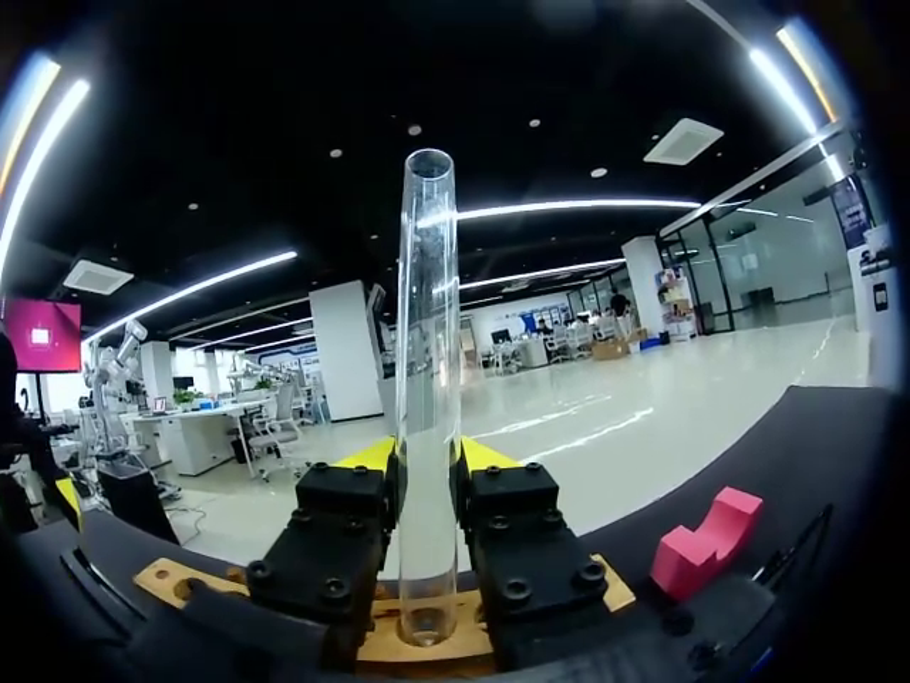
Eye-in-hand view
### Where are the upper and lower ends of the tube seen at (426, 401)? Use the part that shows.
(431, 150) and (426, 645)

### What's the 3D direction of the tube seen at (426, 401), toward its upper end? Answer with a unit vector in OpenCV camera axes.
[0.00, -0.99, 0.14]

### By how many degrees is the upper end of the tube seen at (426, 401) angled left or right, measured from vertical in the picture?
1° right

